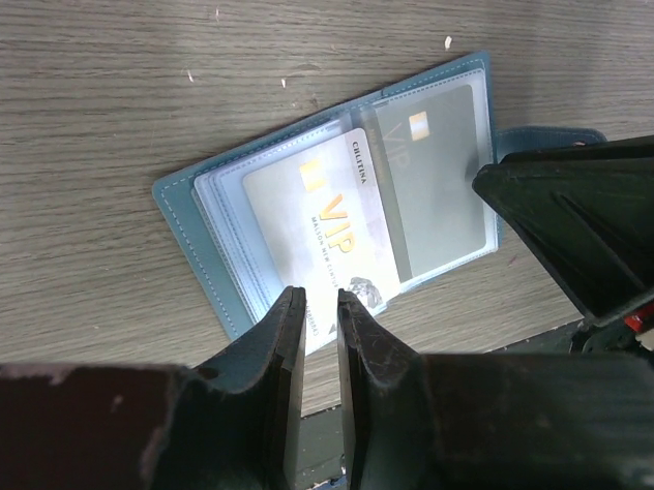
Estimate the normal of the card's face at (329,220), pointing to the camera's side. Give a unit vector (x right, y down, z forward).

(0.42, 0.33, -0.84)

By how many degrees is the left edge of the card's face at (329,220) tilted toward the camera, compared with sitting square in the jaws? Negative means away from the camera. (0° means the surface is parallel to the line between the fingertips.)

25

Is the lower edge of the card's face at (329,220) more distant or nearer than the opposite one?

more distant

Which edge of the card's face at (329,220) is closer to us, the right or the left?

left

